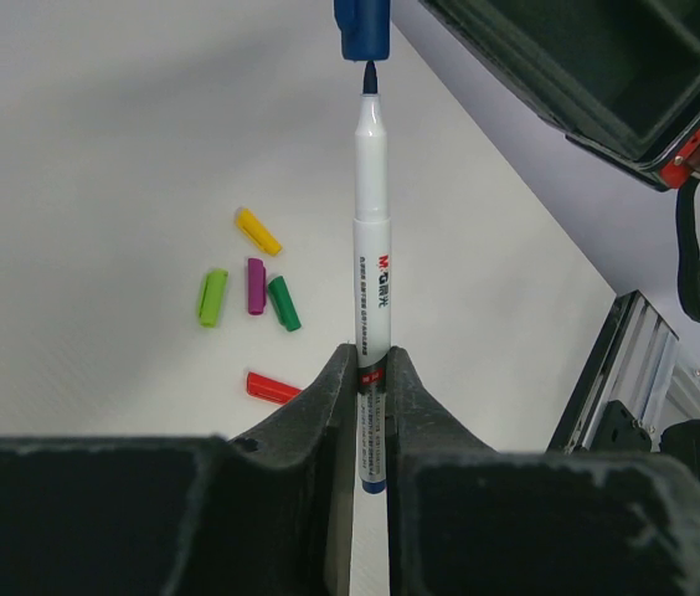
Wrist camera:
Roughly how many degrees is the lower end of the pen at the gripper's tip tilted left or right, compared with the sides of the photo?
0 deg.
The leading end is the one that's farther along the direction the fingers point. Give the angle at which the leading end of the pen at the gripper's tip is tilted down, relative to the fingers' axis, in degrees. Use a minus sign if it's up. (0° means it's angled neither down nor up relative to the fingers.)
-66
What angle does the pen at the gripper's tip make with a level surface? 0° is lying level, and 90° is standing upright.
42 deg.
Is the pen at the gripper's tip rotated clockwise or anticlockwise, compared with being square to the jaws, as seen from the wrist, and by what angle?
2 deg clockwise.
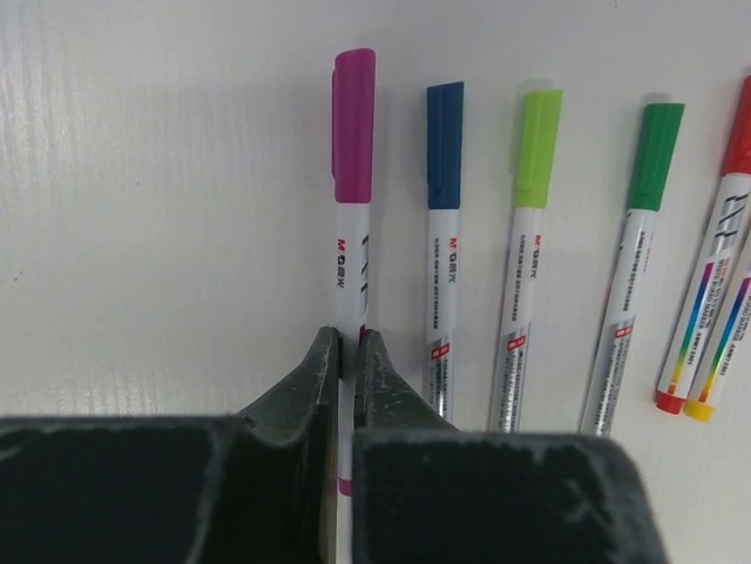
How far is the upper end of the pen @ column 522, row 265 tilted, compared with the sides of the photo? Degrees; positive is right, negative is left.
7
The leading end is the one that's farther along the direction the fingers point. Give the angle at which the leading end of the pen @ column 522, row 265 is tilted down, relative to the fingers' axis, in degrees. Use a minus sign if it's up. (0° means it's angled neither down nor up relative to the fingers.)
-47
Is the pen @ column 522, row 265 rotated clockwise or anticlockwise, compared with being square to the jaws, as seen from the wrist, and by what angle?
7 deg clockwise.
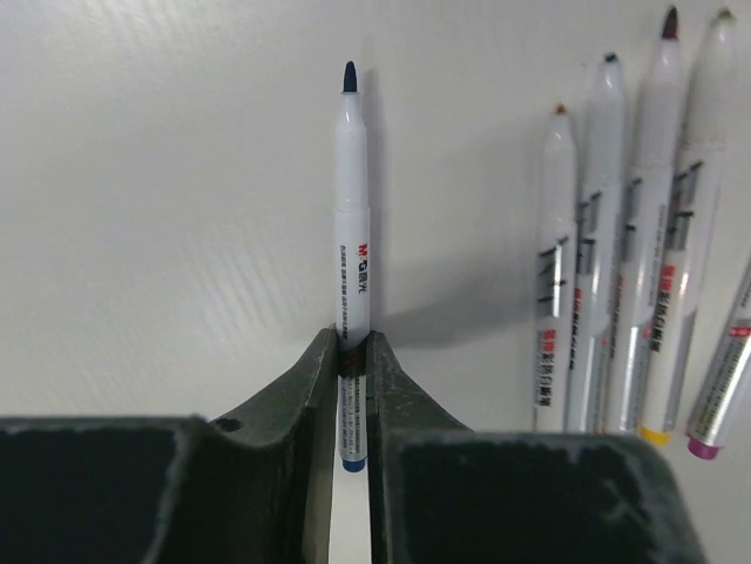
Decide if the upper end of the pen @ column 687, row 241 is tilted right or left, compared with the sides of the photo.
Right.
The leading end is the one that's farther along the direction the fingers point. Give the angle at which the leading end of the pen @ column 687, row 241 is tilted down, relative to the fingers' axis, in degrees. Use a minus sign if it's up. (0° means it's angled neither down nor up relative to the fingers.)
-63
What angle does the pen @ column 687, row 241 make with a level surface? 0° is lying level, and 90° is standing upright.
3 deg.
